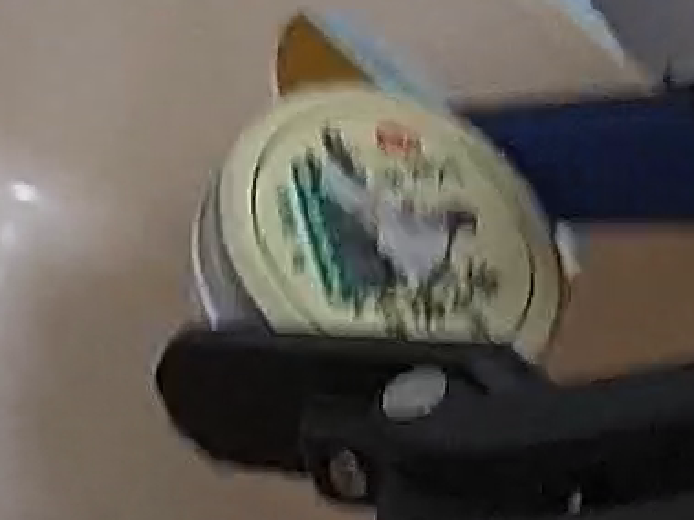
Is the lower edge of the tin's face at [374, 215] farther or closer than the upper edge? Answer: closer
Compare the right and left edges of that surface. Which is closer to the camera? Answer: left
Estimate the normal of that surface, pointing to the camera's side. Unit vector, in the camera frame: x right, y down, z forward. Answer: (0.27, -0.59, -0.76)
